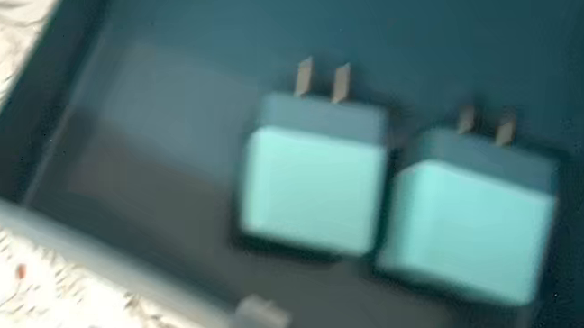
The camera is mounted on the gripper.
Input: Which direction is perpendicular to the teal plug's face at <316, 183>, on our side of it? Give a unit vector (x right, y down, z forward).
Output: (0.27, -0.16, -0.95)
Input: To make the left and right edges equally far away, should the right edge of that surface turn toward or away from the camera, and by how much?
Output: Turn it 18° toward the camera
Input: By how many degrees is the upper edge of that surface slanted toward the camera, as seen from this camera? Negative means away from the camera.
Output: -8
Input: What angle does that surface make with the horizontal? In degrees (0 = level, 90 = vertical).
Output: 9°
